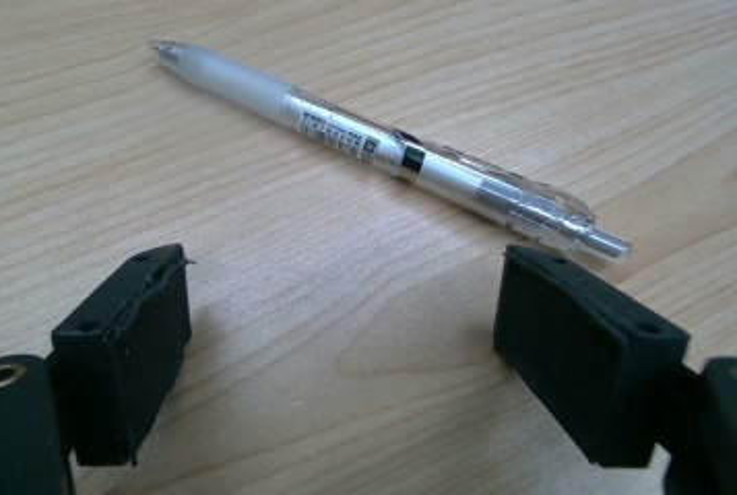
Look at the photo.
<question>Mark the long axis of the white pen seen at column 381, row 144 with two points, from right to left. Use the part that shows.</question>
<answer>column 630, row 251 and column 150, row 46</answer>
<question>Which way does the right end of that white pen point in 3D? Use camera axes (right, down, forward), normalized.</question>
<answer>[0.89, 0.44, -0.12]</answer>
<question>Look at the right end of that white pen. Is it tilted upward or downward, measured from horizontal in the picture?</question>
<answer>Down.</answer>
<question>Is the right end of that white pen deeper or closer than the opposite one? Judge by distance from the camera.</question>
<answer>Closer.</answer>
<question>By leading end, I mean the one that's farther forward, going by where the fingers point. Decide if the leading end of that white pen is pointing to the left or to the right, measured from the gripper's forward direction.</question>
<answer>Left.</answer>
